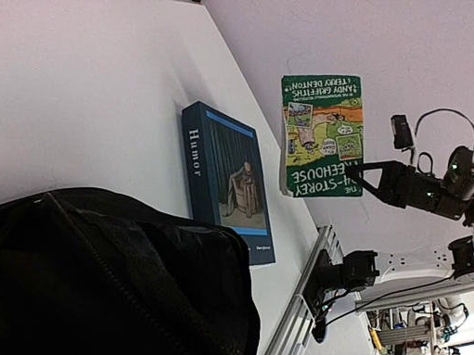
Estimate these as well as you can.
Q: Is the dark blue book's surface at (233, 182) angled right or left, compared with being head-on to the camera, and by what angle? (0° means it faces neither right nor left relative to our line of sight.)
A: Right by 56 degrees.
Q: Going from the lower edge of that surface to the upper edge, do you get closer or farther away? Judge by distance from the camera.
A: Farther away.
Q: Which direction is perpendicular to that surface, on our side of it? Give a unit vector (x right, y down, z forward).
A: x=0.81, y=-0.28, z=-0.52
